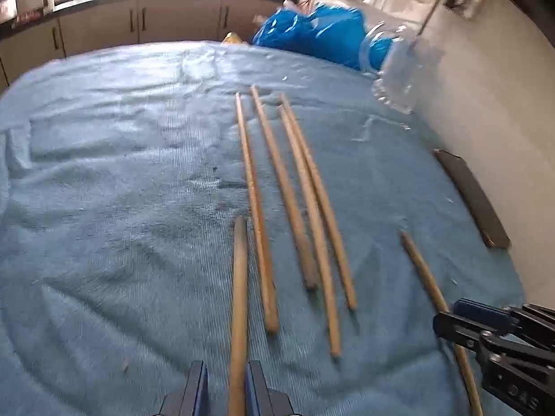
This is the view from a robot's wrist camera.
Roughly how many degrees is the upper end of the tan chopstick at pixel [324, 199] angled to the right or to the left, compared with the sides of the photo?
18 deg left
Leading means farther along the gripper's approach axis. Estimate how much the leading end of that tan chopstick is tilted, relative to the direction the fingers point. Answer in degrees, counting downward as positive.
-54
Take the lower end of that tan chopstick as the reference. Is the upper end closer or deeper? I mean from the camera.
Deeper
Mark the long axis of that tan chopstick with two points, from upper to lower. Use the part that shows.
[281, 94] and [352, 310]
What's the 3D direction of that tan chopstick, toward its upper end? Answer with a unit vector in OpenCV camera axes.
x=-0.14, y=-0.77, z=0.62
